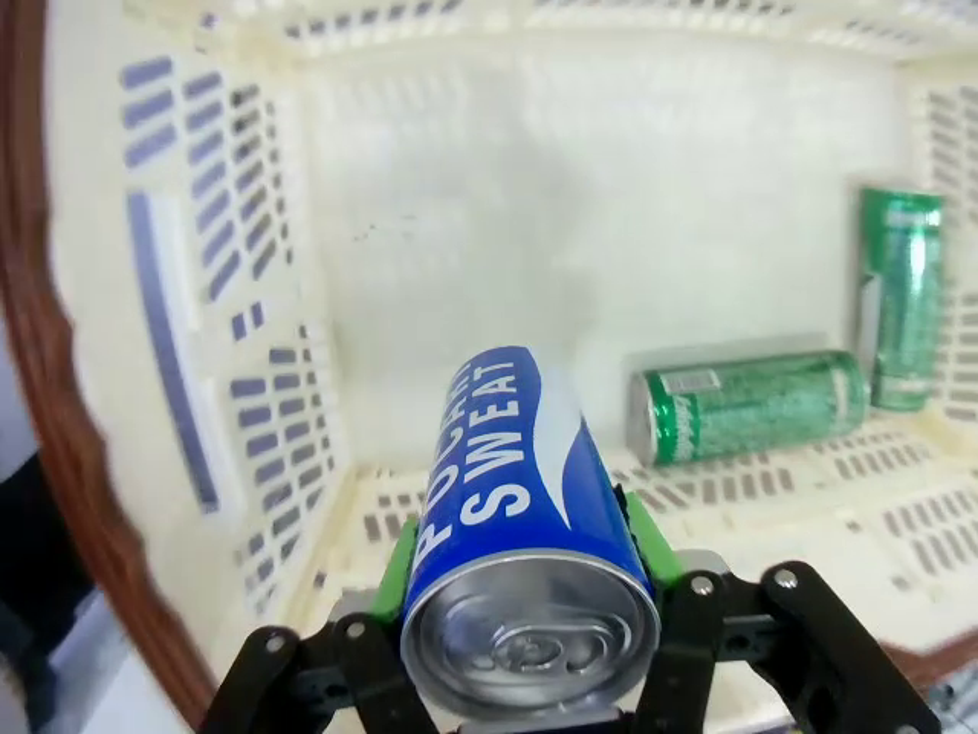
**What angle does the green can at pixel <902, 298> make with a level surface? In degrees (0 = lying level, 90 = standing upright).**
2°

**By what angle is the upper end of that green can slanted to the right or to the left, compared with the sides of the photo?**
0°

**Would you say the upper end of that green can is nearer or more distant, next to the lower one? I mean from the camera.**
nearer

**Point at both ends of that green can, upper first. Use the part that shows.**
<898, 187> and <896, 410>

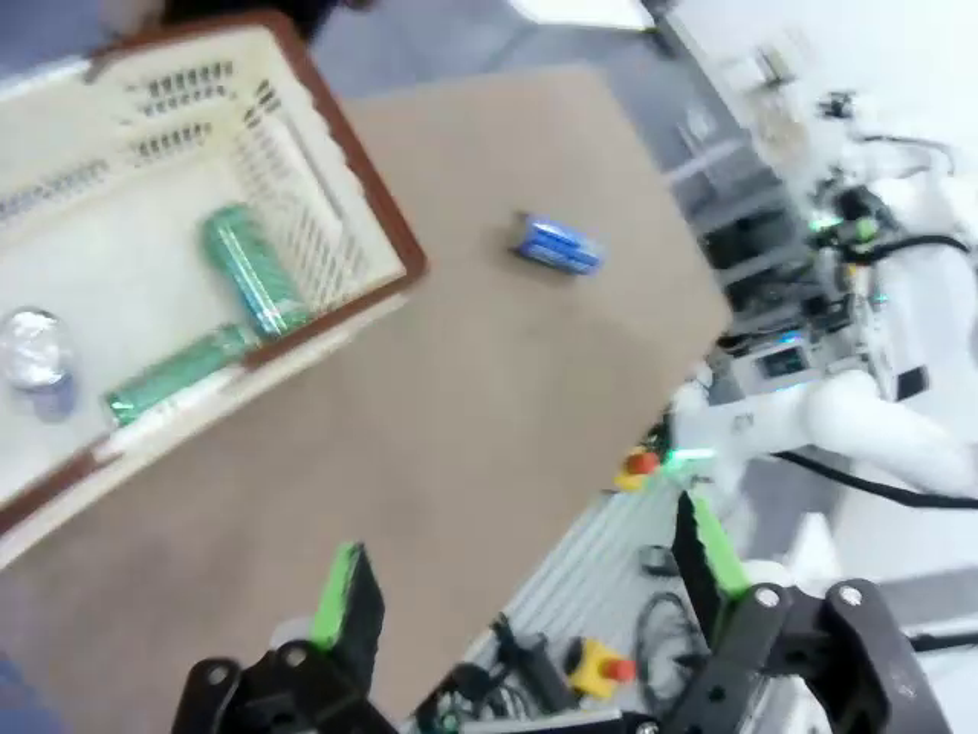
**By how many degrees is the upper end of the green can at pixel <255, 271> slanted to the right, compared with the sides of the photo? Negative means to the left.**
-32

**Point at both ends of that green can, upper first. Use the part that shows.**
<217, 211> and <293, 331>

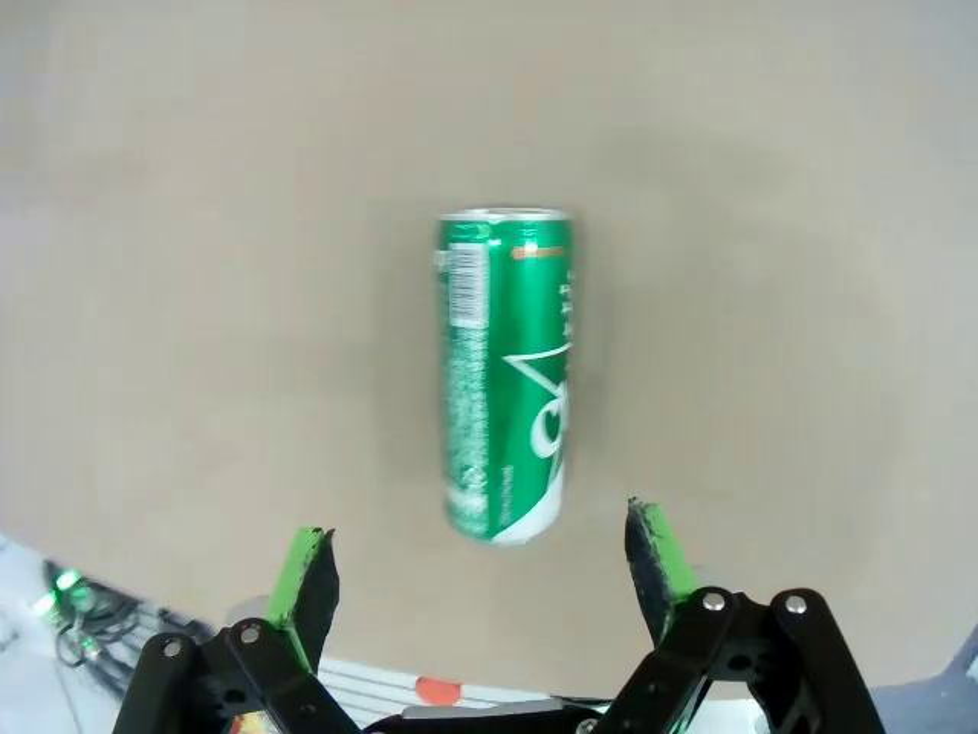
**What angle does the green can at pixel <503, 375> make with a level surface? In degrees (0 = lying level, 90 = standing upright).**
1°

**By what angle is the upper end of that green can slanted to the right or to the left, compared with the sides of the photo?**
1° to the left

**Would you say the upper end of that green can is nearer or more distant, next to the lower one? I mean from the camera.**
nearer

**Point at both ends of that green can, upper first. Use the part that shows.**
<501, 208> and <505, 543>

